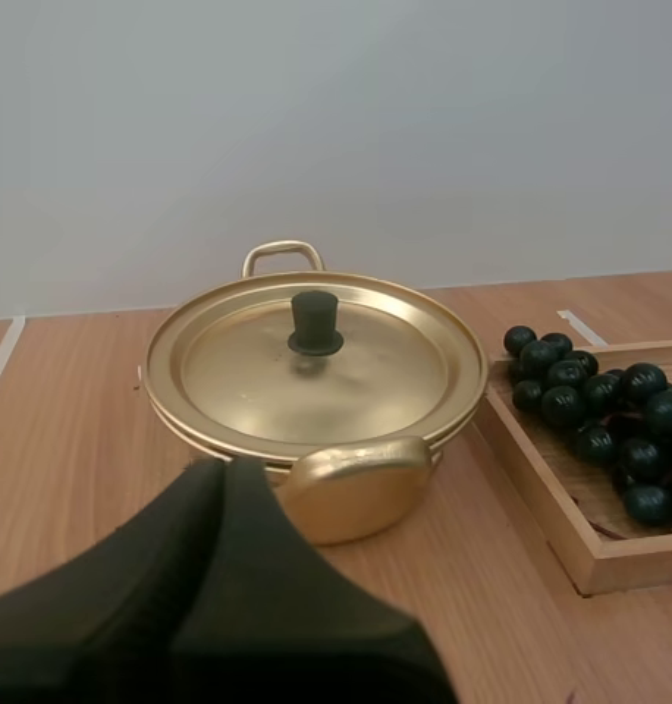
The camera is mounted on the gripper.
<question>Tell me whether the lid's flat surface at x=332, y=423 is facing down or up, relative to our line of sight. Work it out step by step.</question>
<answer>Normal (right, down, forward): (0.03, -0.83, -0.55)
Result: Up.</answer>
